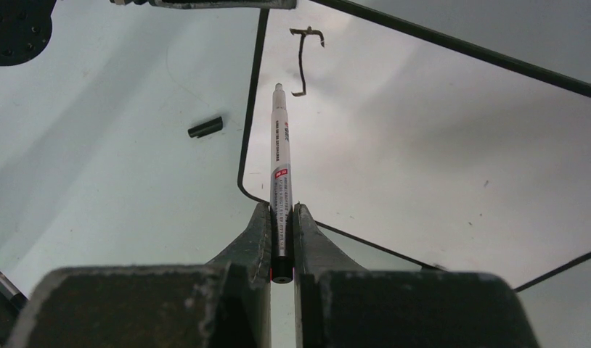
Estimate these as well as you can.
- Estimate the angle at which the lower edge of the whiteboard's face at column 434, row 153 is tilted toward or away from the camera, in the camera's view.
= Away by 38°.
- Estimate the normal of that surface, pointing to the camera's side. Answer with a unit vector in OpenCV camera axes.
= (-0.28, 0.66, -0.70)
